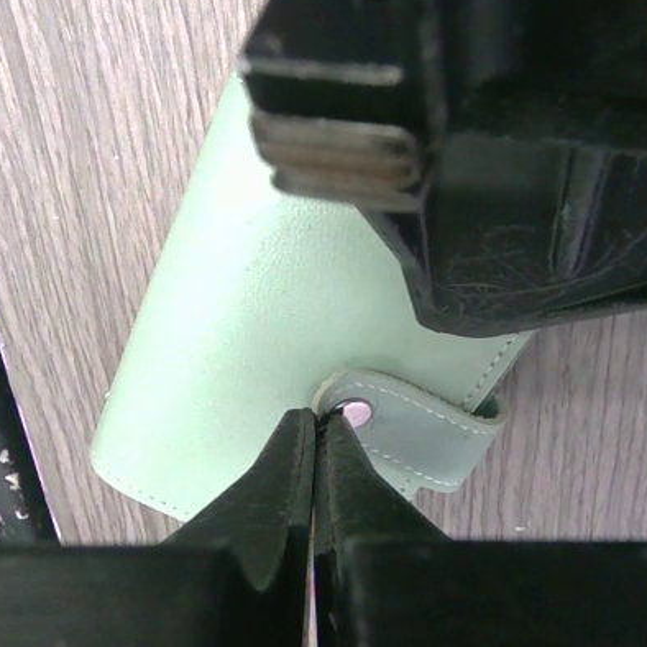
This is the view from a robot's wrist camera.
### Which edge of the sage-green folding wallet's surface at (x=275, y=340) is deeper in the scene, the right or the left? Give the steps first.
Normal (right, down, forward): [-0.11, 0.43, -0.89]
Result: the left edge

